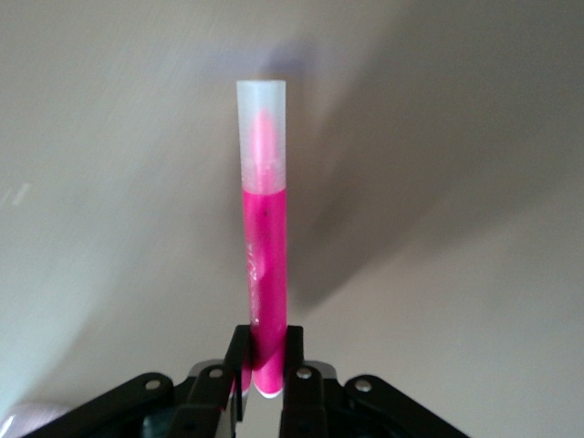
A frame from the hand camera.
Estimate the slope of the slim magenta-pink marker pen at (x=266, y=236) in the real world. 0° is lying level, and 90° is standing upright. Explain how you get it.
Ends: upper (x=261, y=80); lower (x=270, y=397)
Axis, lower to upper (right, down, forward): (0.00, -0.94, -0.33)
Up: (-0.04, 0.51, -0.86)
Result: 12 degrees

